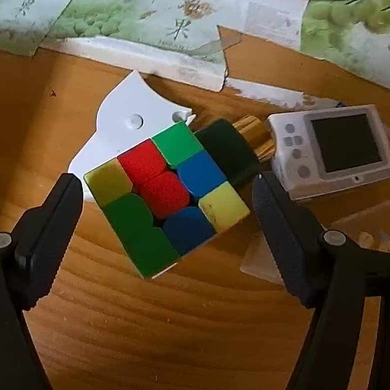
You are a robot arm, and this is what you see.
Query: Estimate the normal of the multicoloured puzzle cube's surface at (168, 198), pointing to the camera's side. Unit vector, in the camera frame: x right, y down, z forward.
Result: (0.11, -0.24, -0.96)
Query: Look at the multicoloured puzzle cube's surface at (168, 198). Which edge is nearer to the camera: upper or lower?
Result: lower
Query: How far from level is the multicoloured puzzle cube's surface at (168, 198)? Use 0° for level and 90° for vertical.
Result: 1°
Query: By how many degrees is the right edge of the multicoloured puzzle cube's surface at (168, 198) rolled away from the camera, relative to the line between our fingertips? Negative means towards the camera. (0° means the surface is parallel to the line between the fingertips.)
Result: 2
